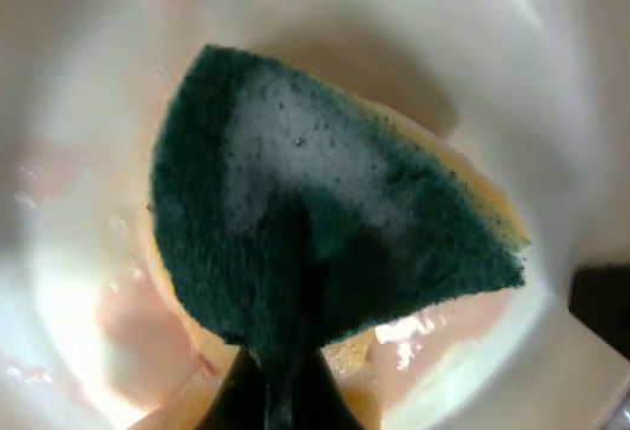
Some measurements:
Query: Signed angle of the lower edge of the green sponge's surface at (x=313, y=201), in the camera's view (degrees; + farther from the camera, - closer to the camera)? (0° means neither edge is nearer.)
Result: 2
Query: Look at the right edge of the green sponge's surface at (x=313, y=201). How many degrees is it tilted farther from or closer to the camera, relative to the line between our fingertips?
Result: closer by 1°
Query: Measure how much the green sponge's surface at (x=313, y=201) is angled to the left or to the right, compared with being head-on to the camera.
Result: right by 4°
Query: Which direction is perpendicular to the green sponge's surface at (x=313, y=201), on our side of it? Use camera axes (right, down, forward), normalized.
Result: [0.07, 0.07, -1.00]
